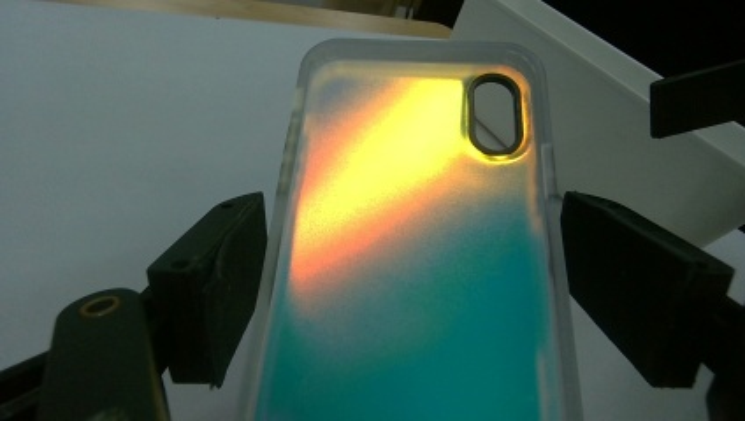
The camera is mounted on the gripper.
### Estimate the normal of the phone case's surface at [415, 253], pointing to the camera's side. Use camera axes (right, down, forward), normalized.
[-0.09, -0.32, -0.94]

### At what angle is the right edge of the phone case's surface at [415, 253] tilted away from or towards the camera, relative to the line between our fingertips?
5° towards the camera

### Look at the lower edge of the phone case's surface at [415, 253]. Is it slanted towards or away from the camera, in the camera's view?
Towards the camera

